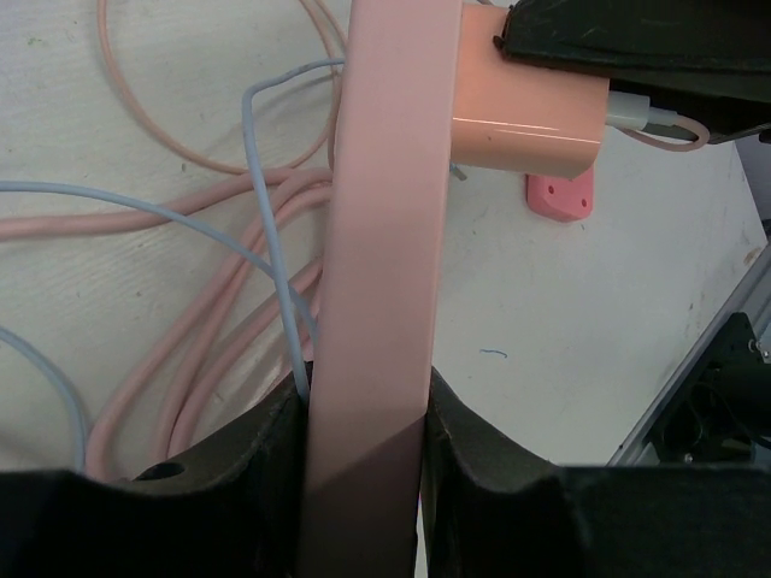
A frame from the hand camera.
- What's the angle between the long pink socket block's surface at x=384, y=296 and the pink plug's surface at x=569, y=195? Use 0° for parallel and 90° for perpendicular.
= 28 degrees.
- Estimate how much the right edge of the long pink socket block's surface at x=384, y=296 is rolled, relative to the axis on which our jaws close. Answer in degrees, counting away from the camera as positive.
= 1
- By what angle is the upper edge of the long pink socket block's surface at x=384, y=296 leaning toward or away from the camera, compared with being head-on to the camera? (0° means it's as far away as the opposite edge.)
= Away from the camera by 3 degrees.
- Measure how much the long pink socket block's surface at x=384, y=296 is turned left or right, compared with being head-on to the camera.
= Right by 1 degree.
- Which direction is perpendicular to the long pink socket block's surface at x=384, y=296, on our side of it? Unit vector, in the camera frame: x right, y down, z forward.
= (0.02, -0.07, -1.00)
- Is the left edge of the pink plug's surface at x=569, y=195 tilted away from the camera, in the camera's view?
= No.
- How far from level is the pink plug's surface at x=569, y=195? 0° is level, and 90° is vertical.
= 4 degrees.
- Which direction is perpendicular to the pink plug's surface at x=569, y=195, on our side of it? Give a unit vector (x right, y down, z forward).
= (0.48, -0.04, -0.87)
